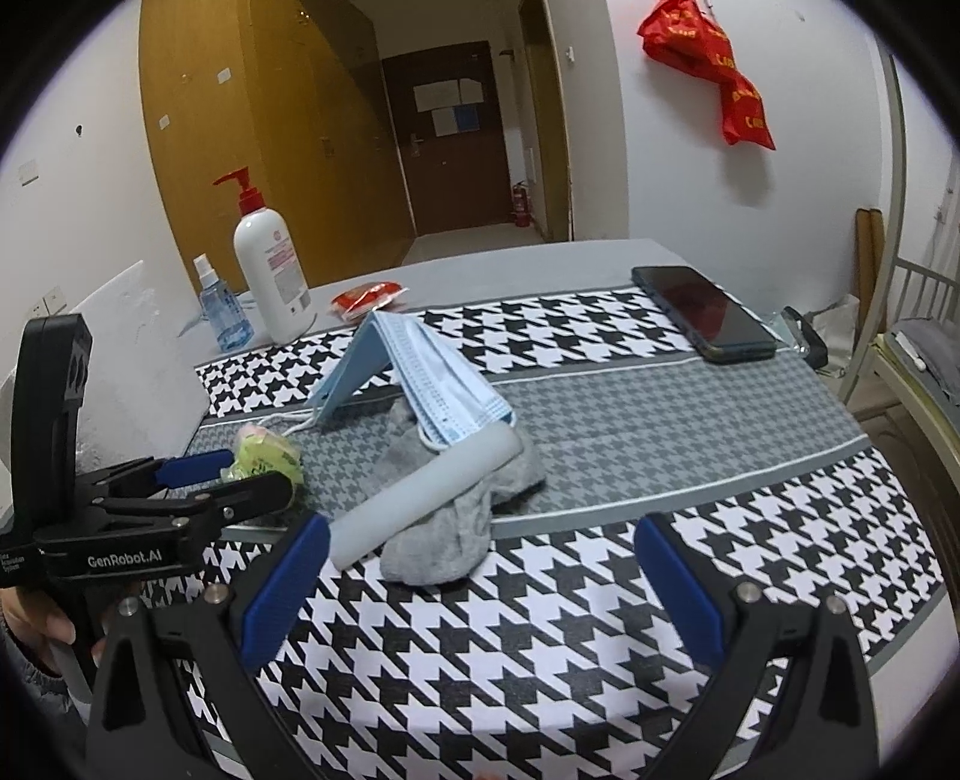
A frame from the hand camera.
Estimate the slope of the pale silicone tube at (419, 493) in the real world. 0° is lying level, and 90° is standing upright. 5 degrees
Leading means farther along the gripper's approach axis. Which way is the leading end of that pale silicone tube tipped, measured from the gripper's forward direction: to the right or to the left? right
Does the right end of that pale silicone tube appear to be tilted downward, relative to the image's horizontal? no
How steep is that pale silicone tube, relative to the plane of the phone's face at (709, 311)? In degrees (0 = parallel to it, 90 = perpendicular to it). 4 degrees
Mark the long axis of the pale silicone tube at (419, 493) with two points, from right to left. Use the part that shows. (514, 431) and (325, 552)
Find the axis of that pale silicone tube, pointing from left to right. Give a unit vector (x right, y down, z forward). [0.82, -0.50, 0.28]
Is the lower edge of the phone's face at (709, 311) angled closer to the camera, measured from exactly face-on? yes
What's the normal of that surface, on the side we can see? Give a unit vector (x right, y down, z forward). [-0.16, -0.77, -0.62]
